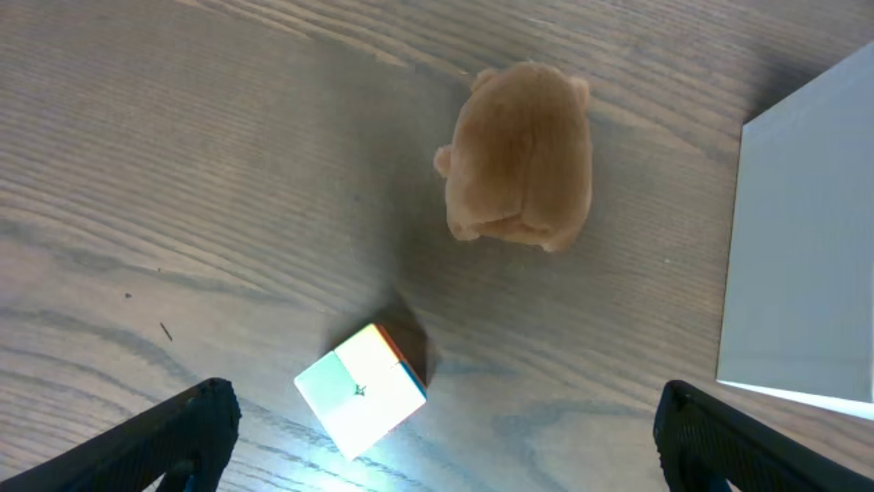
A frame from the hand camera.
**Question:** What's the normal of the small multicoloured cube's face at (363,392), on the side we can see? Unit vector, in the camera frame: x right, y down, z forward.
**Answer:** (0.02, -0.21, -0.98)

